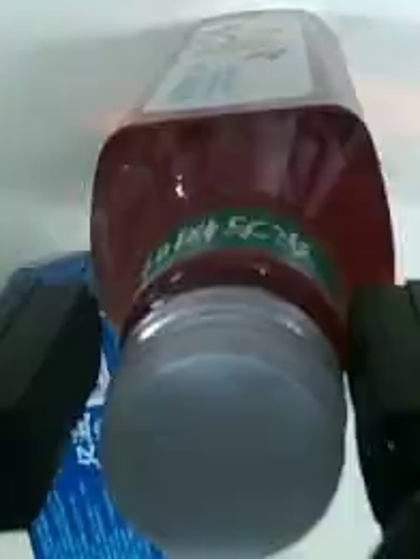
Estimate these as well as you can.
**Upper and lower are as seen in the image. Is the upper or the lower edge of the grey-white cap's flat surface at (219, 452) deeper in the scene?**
lower

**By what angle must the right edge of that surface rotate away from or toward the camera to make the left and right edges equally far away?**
turn it 6 degrees away from the camera

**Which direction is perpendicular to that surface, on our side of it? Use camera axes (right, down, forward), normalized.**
[-0.10, 0.45, -0.89]

